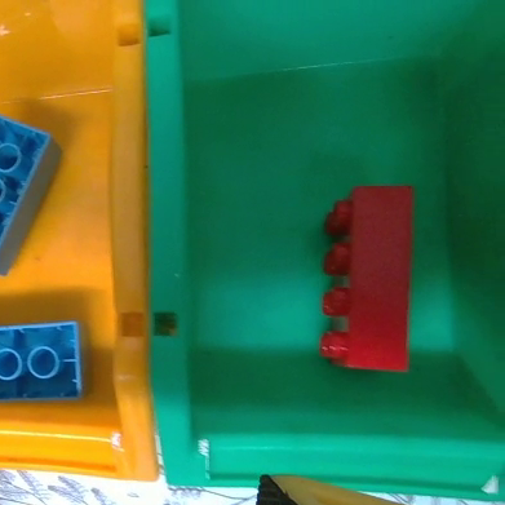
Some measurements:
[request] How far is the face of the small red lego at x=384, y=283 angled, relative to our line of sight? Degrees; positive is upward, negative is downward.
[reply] 6
